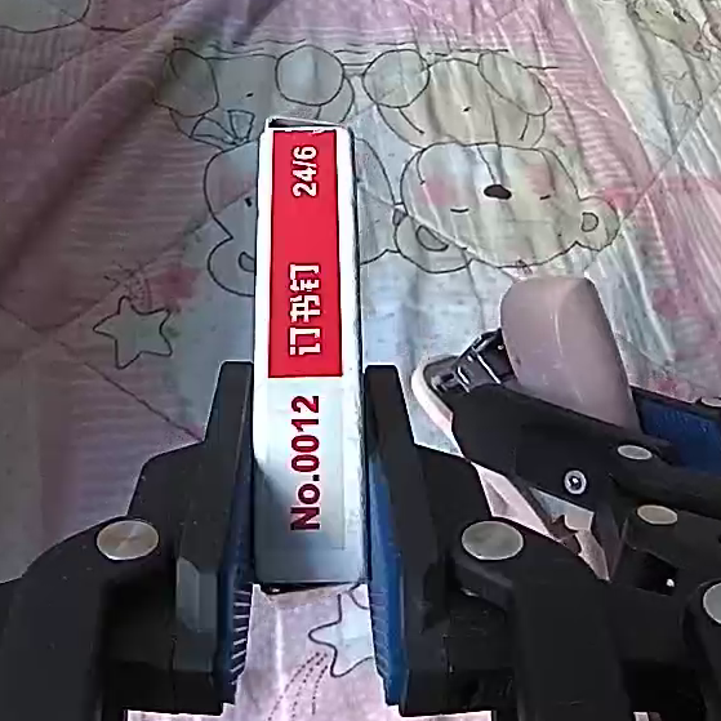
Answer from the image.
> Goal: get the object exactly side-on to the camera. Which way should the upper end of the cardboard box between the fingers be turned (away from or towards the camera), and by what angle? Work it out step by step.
Ends: upper <309, 121>; lower <311, 586>
Axis, lower to upper (right, down, forward): (-0.03, -0.96, 0.27)
Result: Turn it towards the camera by 18 degrees.
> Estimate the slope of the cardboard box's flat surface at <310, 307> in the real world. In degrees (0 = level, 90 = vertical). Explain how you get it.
Normal (right, down, forward): (0.11, -0.30, -0.95)
Up: (0.27, -0.41, -0.87)
Result: 12 degrees.
